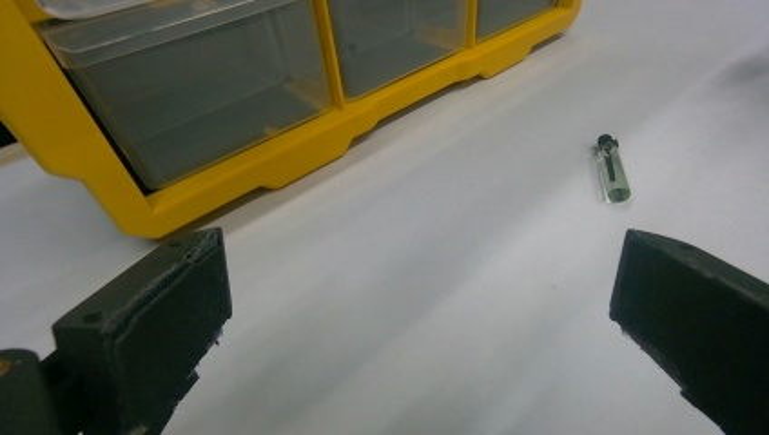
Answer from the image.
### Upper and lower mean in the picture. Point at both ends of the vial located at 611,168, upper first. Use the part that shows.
603,134 and 619,202

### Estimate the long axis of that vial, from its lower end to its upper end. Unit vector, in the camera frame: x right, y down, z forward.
[0.26, -0.68, 0.69]

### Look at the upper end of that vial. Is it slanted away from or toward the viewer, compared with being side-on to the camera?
Away from the viewer.

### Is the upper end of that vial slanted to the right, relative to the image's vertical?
No.

